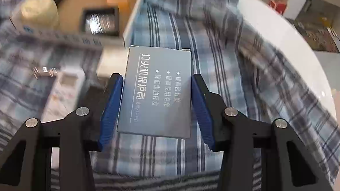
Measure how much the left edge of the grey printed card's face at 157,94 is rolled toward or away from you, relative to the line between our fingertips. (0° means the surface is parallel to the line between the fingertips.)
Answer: 0°.
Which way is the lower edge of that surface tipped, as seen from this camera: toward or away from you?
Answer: Toward me.
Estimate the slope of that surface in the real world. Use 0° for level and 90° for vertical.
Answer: 10°.
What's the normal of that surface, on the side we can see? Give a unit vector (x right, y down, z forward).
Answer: x=0.08, y=-0.25, z=-0.96
